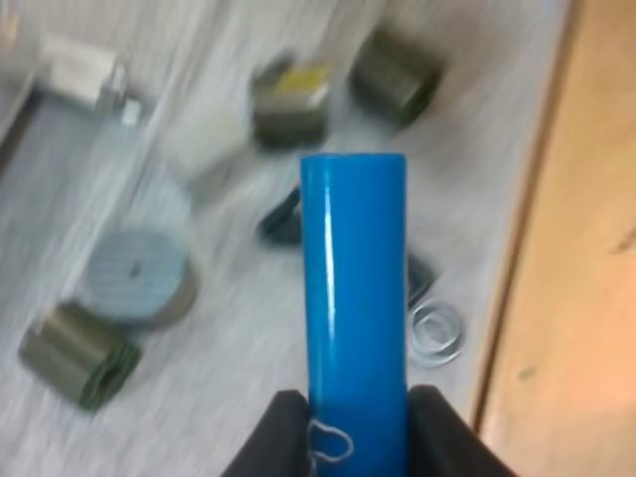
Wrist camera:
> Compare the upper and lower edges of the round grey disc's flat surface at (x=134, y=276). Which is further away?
The upper edge.
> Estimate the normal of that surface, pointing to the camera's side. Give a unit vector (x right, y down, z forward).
[-0.05, -0.35, -0.93]
